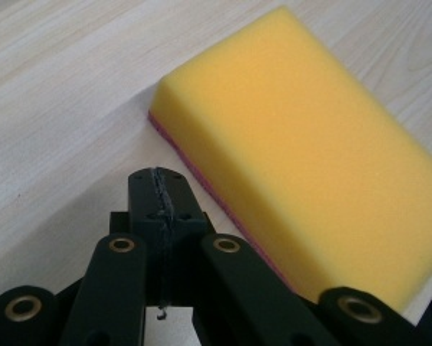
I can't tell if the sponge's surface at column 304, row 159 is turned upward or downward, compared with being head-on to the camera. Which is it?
Upward
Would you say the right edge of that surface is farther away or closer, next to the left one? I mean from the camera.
Farther away
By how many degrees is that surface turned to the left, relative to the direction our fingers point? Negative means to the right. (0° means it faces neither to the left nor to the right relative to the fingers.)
-10
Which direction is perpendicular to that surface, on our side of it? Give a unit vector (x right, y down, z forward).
x=0.40, y=-0.28, z=-0.87
